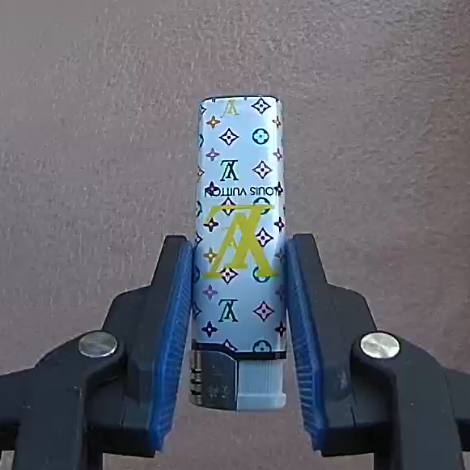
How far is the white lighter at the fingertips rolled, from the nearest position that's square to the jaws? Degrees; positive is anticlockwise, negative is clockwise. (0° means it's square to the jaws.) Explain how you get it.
Ends: upper (240, 95); lower (240, 410)
Axis, lower to upper (right, down, forward): (0.00, -0.99, 0.17)
Fingers: (0.00, -0.47, 0.88)
Result: 0
